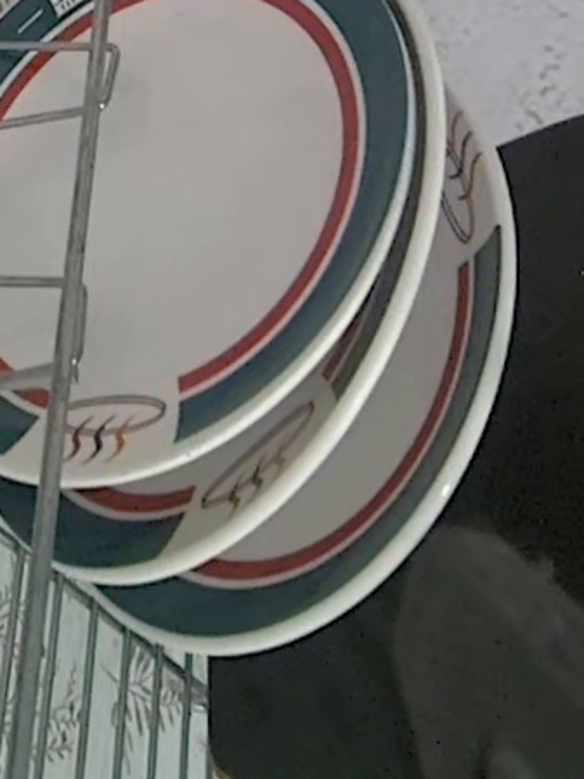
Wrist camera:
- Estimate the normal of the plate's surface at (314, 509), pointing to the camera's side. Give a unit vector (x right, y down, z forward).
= (-0.65, -0.44, -0.62)
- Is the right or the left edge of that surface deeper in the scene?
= the left edge
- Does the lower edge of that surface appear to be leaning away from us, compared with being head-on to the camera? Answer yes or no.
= no
